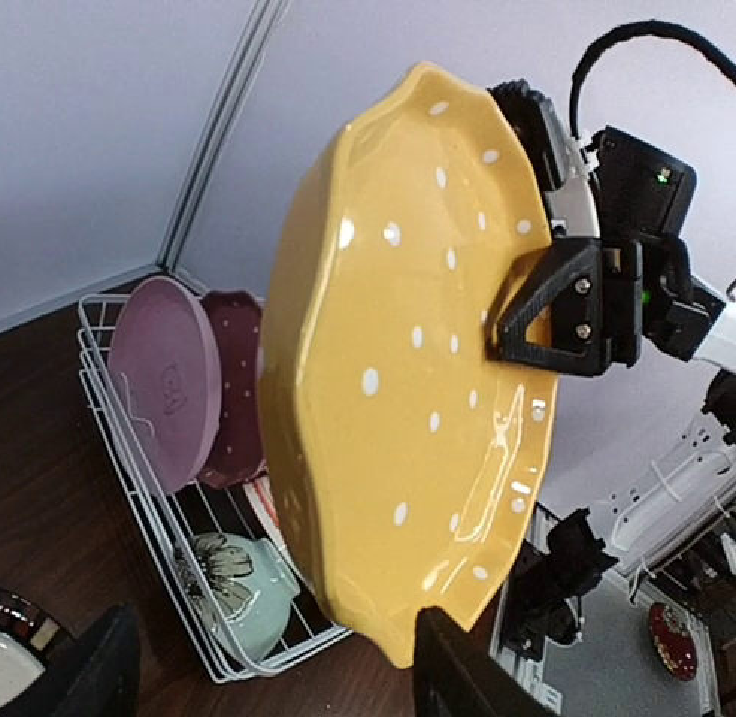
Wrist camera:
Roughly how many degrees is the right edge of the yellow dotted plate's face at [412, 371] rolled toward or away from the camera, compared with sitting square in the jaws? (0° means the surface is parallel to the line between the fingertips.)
Away from the camera by 45 deg

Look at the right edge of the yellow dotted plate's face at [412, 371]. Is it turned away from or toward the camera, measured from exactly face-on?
Away from the camera

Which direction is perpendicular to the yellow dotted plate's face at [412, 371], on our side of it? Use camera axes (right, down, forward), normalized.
x=0.82, y=0.07, z=-0.57

